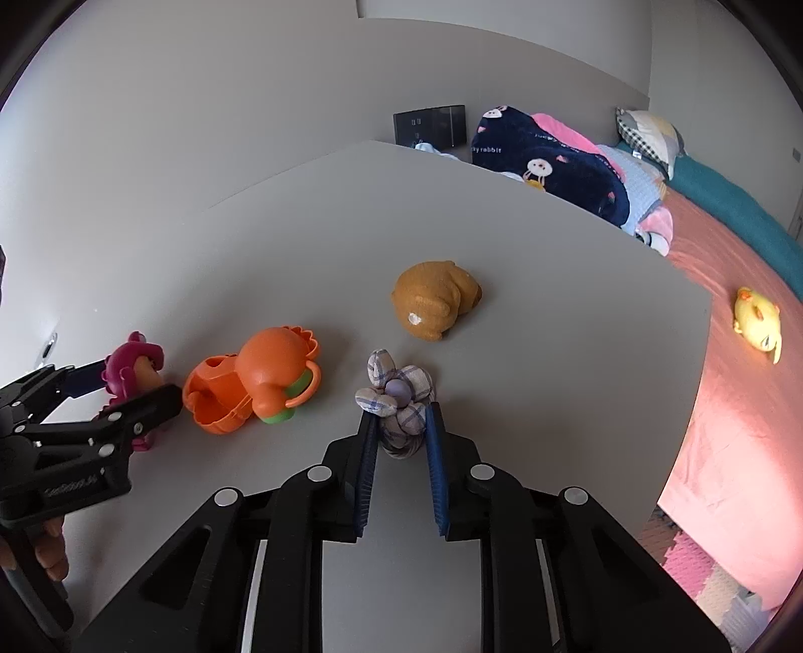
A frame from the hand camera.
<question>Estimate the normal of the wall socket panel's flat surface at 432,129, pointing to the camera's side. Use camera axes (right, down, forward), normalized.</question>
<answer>x=0.61, y=0.53, z=-0.59</answer>
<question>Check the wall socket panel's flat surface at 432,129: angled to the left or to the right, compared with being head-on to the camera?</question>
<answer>To the right.</answer>
